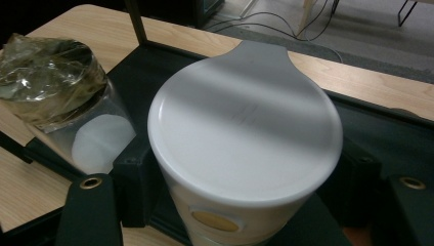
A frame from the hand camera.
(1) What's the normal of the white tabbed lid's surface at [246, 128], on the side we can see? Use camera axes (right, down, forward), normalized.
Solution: x=-0.04, y=-0.60, z=-0.80
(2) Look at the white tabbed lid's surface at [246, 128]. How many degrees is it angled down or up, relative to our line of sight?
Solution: Up by 35 deg
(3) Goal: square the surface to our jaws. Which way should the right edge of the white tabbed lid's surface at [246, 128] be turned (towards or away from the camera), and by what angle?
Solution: Turn it away from the camera by 3 deg
